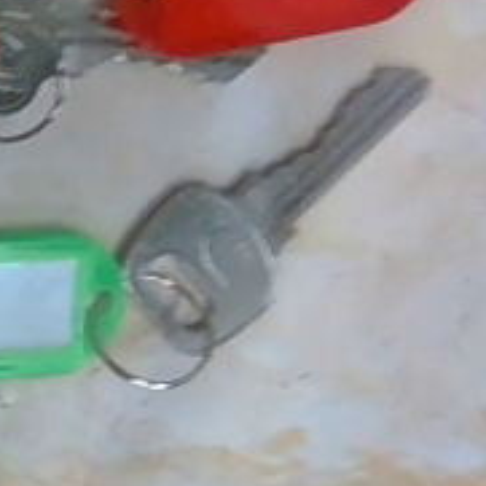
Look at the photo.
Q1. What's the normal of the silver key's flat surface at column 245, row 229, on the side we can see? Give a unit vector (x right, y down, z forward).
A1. (0.56, 0.19, -0.80)

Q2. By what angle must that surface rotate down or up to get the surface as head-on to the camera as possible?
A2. Turn it up by 13 degrees.

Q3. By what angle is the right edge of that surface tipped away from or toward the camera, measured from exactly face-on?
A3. Away by 35 degrees.

